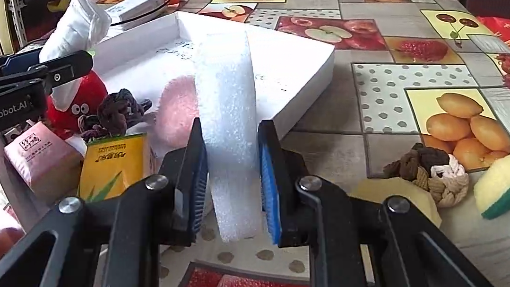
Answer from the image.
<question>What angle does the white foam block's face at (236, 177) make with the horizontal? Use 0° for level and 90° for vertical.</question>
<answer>76 degrees</answer>
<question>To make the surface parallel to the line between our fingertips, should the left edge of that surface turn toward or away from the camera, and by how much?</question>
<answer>turn it away from the camera by 3 degrees</answer>
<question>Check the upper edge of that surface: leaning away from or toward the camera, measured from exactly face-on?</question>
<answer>toward</answer>
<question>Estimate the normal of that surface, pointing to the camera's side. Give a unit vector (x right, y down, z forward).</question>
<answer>(0.12, 0.52, -0.85)</answer>
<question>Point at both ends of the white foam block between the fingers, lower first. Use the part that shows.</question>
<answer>(241, 240) and (222, 34)</answer>
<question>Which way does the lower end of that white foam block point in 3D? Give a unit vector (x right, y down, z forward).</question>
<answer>(0.05, 0.86, 0.50)</answer>
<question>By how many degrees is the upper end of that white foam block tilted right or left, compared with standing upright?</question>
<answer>right by 1 degree</answer>
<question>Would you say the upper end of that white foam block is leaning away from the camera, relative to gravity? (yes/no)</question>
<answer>yes</answer>
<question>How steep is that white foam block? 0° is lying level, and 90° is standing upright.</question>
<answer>75 degrees</answer>
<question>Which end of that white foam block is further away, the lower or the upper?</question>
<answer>lower</answer>
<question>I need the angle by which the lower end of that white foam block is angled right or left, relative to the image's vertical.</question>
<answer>right by 5 degrees</answer>
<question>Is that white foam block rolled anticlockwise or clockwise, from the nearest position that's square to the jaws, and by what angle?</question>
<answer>anticlockwise by 5 degrees</answer>
